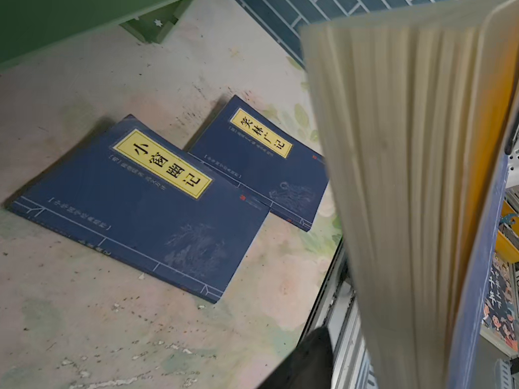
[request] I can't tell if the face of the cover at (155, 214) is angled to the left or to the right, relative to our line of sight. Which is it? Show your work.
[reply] Normal (right, down, forward): x=0.45, y=-0.39, z=-0.80
Result: Right.
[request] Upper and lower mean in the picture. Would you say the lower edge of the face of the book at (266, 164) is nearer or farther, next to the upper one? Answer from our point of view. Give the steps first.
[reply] Normal (right, down, forward): x=0.45, y=-0.40, z=-0.80
Result: Nearer.
